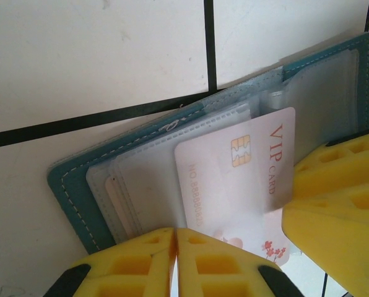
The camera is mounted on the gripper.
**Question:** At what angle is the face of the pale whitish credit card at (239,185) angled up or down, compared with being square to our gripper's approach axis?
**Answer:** 11 degrees up.

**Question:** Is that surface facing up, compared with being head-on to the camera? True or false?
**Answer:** False.

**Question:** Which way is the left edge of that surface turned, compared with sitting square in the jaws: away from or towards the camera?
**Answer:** Towards the camera.

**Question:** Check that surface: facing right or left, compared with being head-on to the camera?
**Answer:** Right.

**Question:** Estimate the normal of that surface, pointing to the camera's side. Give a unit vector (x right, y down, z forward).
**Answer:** x=0.43, y=0.25, z=-0.87

